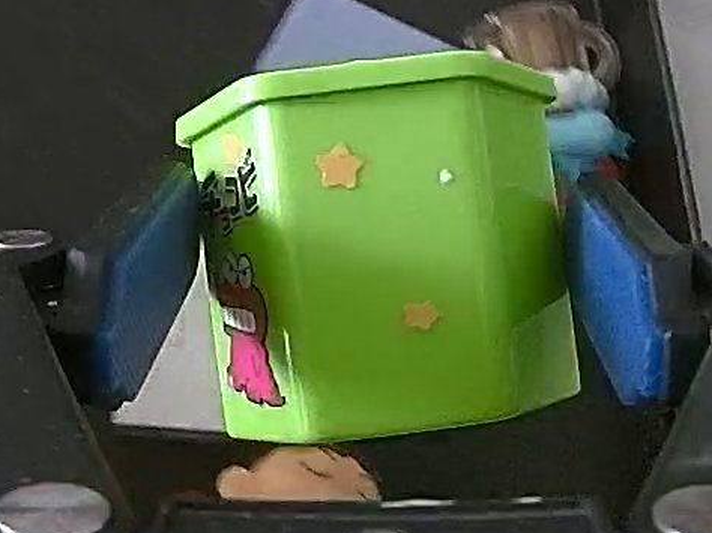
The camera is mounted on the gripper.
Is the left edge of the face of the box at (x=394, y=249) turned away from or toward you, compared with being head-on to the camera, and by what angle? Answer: 1 degree away from me
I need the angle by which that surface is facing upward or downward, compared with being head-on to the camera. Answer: 4 degrees downward
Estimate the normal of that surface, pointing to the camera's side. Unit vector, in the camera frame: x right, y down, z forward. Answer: x=-0.05, y=0.08, z=-1.00
